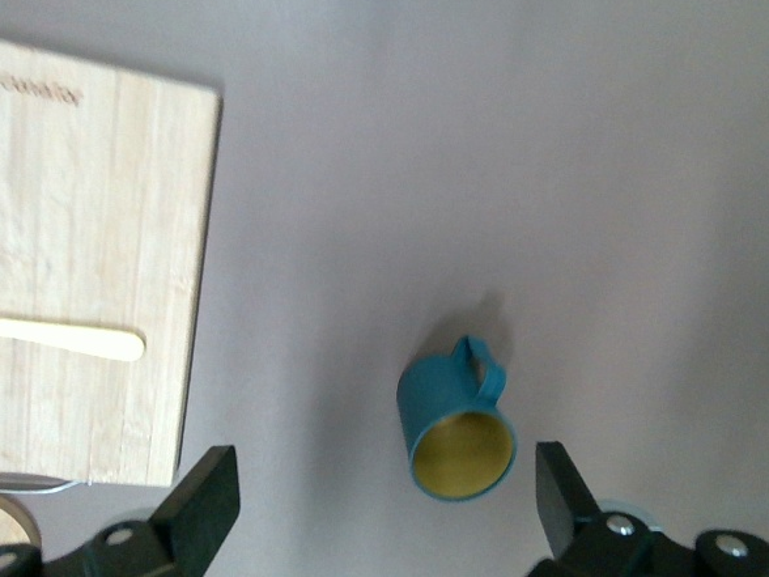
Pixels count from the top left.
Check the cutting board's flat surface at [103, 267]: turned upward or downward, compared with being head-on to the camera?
down
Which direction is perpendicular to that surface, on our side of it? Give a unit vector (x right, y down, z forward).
[0.11, 0.34, -0.93]
